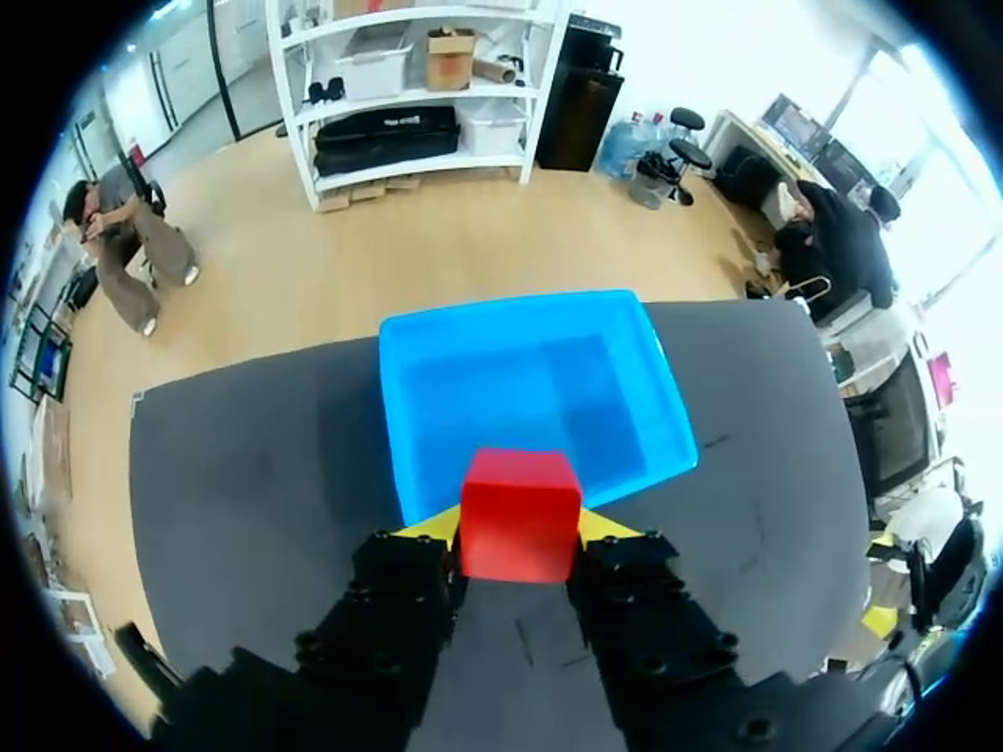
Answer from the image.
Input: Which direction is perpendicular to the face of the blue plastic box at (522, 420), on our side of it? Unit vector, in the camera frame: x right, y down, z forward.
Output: [0.13, -0.36, -0.92]
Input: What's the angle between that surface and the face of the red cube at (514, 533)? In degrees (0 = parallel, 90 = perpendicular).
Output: 23°
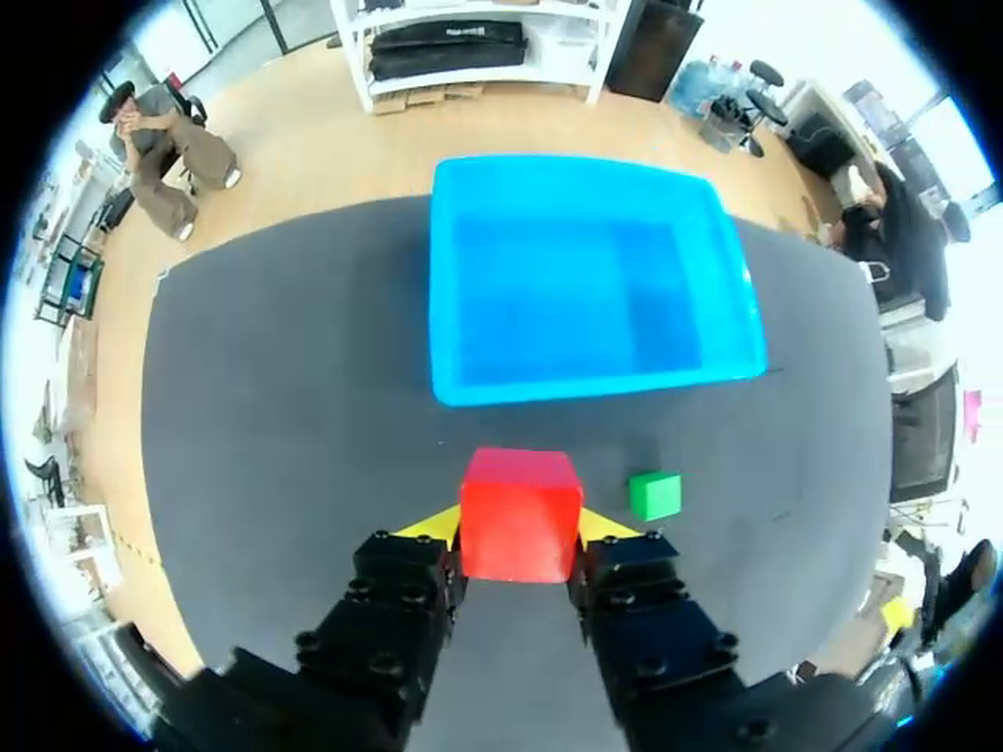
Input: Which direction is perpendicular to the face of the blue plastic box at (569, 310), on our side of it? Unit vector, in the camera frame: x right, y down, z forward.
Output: [0.05, -0.12, -0.99]
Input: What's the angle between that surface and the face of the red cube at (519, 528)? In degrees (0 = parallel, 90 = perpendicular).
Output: 8°
